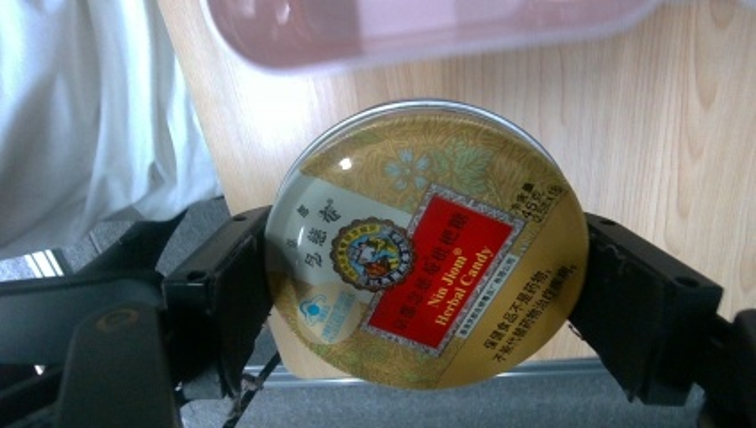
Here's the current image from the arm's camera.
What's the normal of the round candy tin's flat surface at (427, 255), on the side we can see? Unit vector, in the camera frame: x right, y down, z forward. (-0.05, 0.40, -0.92)
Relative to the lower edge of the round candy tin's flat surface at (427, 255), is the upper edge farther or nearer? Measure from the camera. Nearer
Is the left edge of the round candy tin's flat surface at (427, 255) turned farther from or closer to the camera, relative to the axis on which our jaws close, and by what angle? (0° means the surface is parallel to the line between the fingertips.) 3 deg farther from the camera
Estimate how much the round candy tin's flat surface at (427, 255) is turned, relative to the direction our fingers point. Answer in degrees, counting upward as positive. -6
